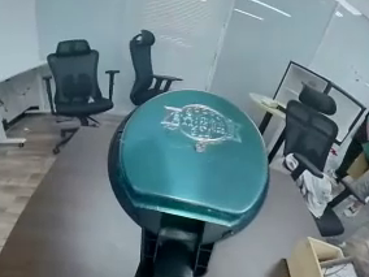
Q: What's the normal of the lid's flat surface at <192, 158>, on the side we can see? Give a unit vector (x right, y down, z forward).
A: [0.12, -0.48, -0.87]
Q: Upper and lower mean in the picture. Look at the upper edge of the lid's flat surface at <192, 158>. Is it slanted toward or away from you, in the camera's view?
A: Away from me.
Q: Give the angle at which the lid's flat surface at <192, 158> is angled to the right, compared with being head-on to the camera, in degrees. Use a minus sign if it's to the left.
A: 10
